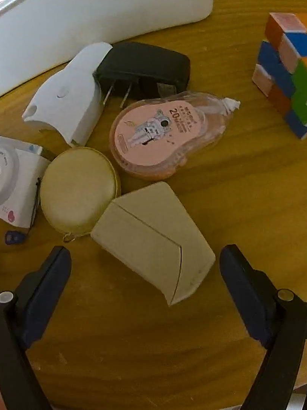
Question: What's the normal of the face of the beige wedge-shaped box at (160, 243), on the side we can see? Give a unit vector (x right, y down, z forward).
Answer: [-0.14, -0.17, -0.98]

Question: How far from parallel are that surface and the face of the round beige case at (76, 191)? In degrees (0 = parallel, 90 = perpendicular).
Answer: 4 degrees

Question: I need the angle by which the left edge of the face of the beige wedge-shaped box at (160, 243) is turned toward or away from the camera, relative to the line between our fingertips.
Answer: 10 degrees away from the camera

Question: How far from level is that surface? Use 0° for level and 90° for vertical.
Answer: 4 degrees

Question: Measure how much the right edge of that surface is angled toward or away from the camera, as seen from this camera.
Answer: 6 degrees toward the camera

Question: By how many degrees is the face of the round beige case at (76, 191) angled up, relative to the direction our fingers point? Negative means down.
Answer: 25

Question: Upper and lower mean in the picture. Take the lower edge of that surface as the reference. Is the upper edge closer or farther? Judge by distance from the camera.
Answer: farther

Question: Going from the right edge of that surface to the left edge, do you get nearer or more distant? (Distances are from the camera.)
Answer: more distant

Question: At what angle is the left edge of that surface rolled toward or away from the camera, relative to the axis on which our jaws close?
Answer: 11 degrees away from the camera

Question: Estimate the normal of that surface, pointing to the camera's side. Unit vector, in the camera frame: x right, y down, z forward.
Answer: [-0.15, -0.10, -0.98]

